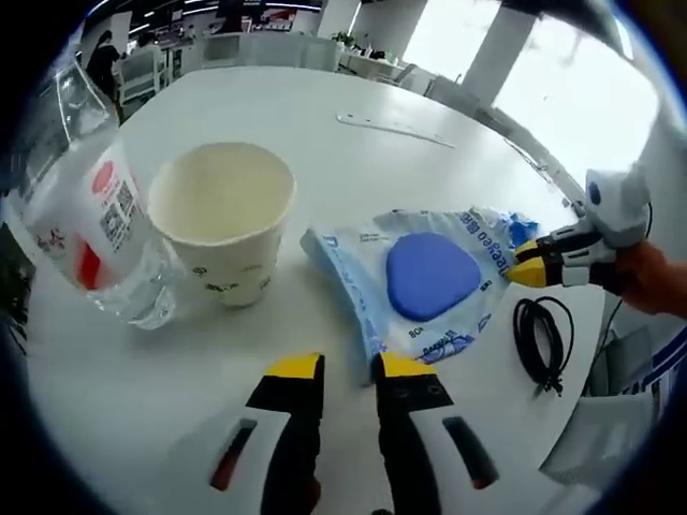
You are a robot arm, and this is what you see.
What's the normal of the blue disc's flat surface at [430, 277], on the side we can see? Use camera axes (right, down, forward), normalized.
[0.24, -0.52, -0.82]
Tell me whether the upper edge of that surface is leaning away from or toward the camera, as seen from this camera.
away from the camera
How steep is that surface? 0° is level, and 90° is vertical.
3°
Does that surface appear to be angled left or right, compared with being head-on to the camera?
right
